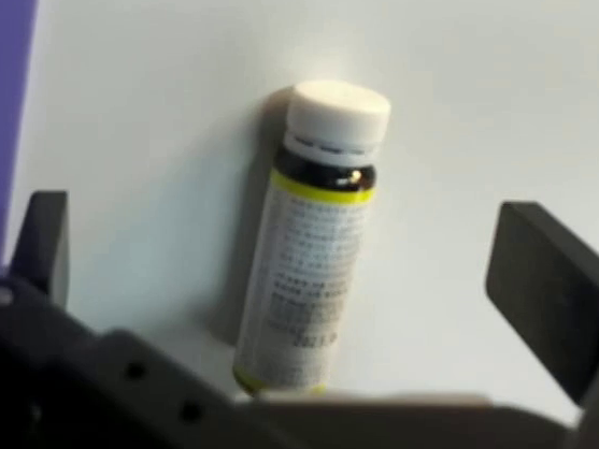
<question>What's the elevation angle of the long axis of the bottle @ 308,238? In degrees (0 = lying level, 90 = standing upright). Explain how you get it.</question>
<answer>Ends: upper 340,81; lower 276,399
Axis, lower to upper (right, down, forward): x=0.19, y=-0.92, z=-0.35
Up: x=0.43, y=0.45, z=-0.78
Result: 3 degrees</answer>
